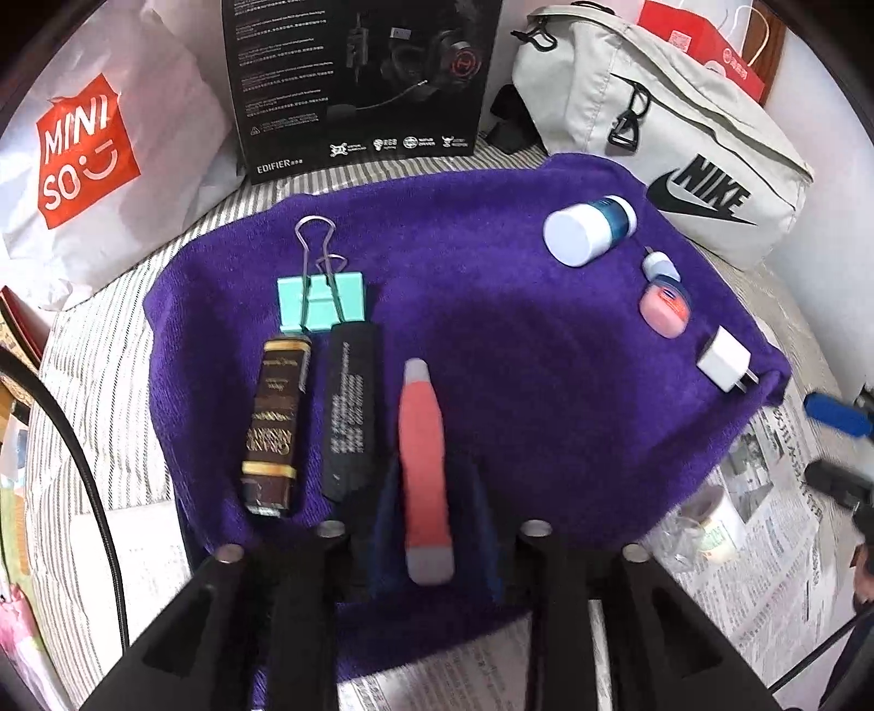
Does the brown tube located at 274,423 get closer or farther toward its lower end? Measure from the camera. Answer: closer
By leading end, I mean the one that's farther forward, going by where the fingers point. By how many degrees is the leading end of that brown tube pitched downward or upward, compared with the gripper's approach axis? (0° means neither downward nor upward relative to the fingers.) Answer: upward by 47 deg
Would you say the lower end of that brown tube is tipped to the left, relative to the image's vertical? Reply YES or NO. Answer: YES
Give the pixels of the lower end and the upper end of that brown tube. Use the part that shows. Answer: 265,515 and 291,332
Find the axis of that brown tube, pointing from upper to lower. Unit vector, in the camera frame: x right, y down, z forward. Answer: (0.04, 0.85, -0.53)
